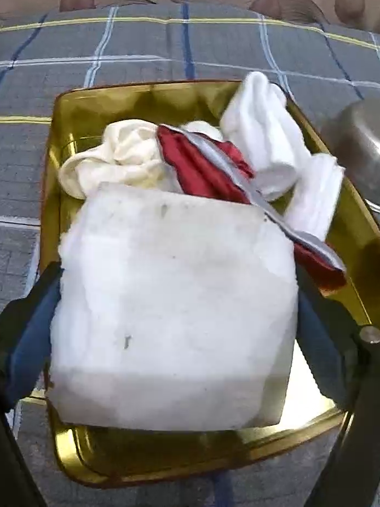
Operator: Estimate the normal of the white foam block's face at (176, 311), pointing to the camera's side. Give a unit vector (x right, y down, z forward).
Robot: [0.21, -0.15, -0.97]
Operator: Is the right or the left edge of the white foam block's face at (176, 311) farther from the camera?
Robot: Right.
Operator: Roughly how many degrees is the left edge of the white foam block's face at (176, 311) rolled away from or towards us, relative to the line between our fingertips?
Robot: Towards by 8 degrees.
